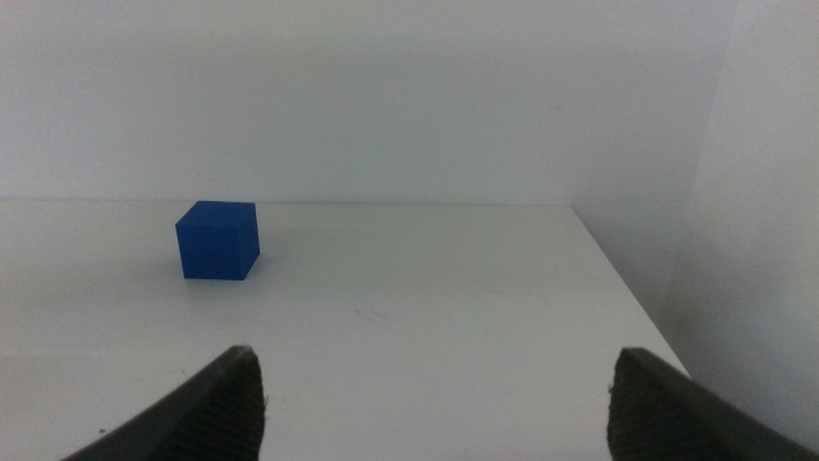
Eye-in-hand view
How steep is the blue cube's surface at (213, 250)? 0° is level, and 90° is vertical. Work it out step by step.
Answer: Normal (right, down, forward): [-0.01, 0.46, -0.89]
Up: [0.03, -0.91, -0.42]
Result: 87°
